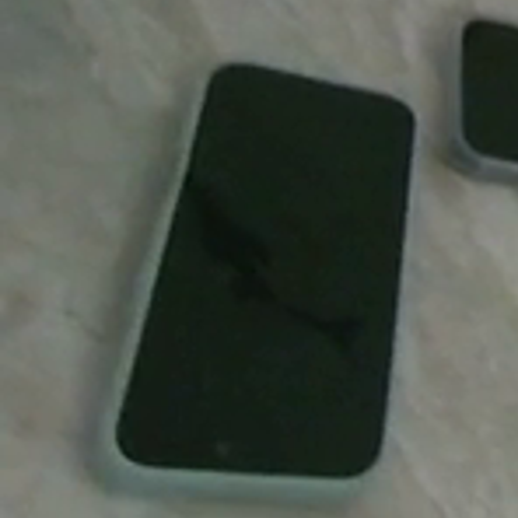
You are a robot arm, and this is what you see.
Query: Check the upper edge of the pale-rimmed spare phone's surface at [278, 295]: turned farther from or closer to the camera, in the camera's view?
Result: farther from the camera
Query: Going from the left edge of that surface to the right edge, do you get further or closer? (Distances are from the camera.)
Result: further
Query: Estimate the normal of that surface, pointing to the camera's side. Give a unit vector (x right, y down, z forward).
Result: x=0.30, y=-0.55, z=-0.78
